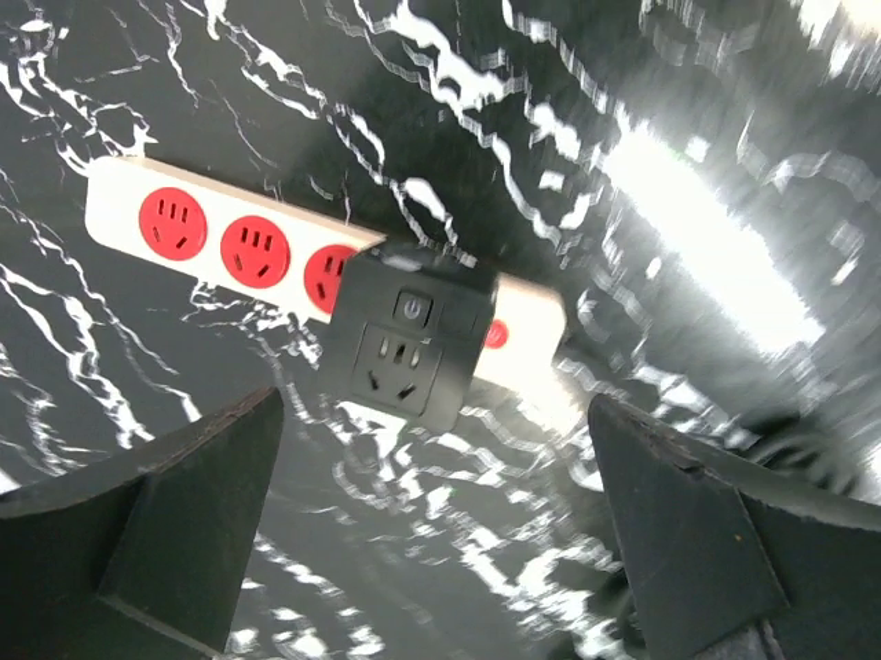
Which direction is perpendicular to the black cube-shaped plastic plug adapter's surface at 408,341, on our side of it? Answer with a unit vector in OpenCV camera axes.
x=-0.12, y=0.25, z=-0.96

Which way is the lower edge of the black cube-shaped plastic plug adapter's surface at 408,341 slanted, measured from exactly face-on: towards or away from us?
Away from us

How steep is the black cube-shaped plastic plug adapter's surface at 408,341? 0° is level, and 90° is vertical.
2°

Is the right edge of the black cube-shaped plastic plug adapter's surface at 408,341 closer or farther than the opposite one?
Closer

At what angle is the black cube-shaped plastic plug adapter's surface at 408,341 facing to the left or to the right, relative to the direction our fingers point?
To the left by 8°

